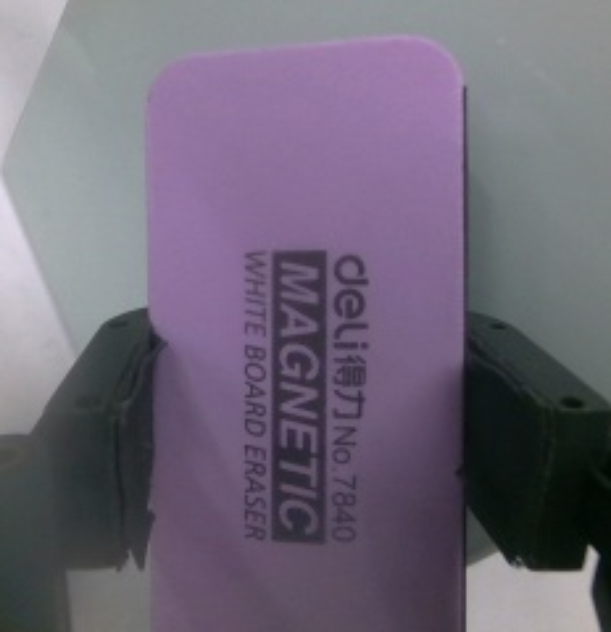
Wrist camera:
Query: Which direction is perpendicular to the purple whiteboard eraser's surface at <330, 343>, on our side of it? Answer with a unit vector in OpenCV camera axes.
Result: [-0.12, 0.00, -0.99]
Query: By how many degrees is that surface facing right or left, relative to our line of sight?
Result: 5 degrees left
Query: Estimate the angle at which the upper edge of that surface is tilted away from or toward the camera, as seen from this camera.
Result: 3 degrees toward the camera
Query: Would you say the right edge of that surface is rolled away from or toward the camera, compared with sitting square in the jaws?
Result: toward the camera
